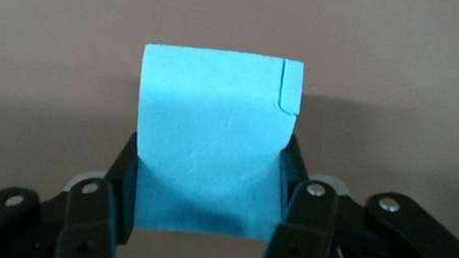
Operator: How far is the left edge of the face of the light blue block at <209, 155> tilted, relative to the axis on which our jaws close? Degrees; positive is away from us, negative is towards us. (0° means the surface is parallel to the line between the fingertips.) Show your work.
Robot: Normal (right, down, forward): [0.01, 0.28, -0.96]
Line between the fingertips: [1.00, -0.01, -0.03]
Result: -2
